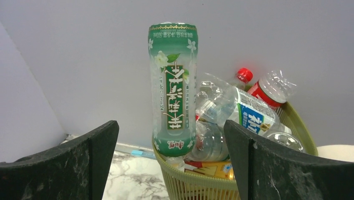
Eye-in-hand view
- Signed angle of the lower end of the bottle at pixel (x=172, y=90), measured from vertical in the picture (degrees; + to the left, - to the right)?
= 0
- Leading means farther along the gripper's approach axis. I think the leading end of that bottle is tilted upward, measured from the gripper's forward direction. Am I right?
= yes
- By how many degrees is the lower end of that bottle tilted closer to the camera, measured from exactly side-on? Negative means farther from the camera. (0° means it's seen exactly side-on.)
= -15
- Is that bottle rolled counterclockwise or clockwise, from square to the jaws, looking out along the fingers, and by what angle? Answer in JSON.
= {"direction": "CW", "degrees": 1}
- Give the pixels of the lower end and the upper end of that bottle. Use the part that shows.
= (x=172, y=156) and (x=173, y=22)
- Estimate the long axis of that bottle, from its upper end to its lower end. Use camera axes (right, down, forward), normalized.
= [-0.01, 0.96, 0.28]
